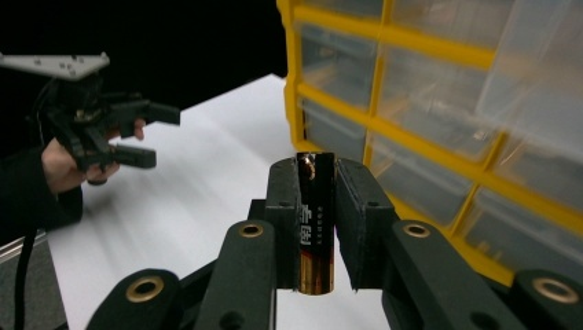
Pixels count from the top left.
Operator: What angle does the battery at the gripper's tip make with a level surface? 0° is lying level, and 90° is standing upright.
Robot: 46°.
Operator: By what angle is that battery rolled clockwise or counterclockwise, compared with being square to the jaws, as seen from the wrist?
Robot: 0°.
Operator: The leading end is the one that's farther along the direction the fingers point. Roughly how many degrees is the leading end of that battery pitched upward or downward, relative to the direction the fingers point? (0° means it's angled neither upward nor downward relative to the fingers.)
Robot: Up by 68°.
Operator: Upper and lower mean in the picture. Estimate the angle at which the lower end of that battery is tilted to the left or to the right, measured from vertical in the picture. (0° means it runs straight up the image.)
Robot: 0°.
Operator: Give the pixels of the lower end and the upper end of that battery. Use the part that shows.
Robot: (317, 294) and (316, 152)
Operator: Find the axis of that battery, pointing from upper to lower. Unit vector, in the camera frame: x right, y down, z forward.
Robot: [0.00, 1.00, -0.07]
